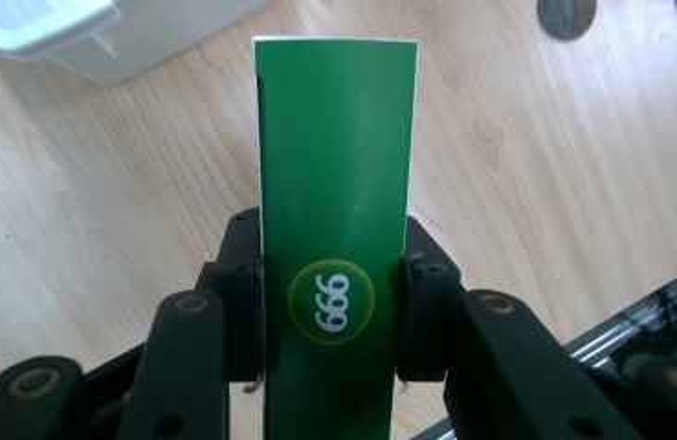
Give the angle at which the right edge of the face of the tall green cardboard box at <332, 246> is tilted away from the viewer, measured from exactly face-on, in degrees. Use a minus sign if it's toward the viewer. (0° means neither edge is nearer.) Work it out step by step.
Normal (right, down, forward): [0.11, 0.20, -0.97]
Result: 6

